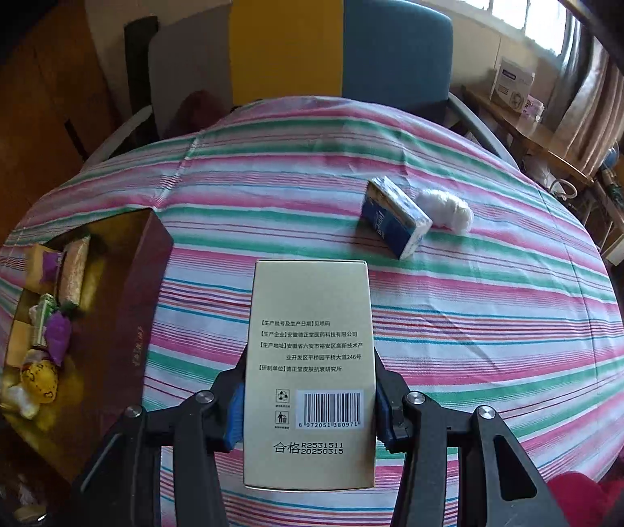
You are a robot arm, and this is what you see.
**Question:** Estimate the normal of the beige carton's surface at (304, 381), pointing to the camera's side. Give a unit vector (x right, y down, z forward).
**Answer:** (0.00, -0.53, -0.85)

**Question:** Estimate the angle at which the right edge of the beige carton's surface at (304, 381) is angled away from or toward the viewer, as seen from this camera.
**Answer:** toward the viewer by 2°

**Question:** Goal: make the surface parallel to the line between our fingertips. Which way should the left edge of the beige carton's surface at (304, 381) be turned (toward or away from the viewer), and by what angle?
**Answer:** turn it toward the viewer by 1°

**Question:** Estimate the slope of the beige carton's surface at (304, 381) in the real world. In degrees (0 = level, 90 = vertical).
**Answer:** 1°

